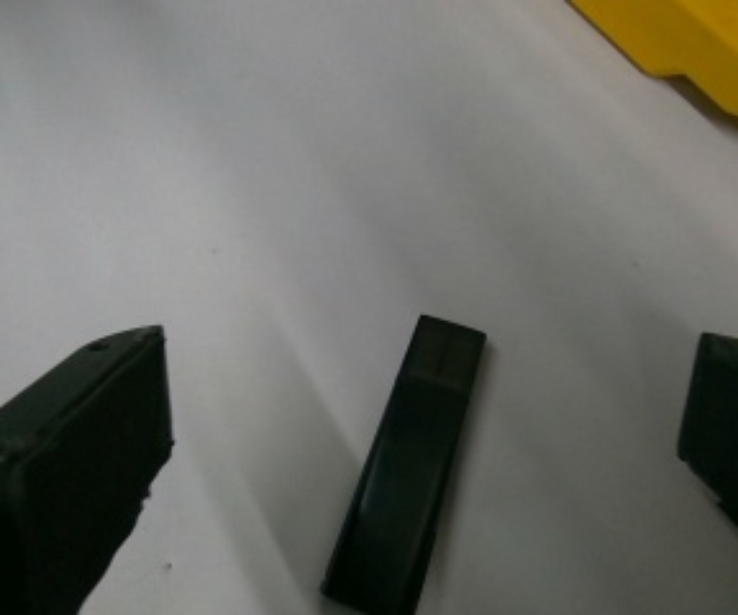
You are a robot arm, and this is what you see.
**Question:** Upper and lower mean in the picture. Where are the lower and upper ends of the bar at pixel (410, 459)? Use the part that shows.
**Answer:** (366, 614) and (448, 321)

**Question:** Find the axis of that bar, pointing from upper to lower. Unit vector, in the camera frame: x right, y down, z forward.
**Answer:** [-0.30, 0.88, -0.37]

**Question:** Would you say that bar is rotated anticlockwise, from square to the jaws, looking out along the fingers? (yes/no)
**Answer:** No

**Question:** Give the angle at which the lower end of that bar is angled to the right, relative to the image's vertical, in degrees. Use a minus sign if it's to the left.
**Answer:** -16

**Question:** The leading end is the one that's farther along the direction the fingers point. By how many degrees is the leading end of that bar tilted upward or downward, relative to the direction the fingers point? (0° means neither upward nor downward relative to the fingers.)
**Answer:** Up by 50°

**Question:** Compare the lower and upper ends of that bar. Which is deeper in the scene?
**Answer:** Upper

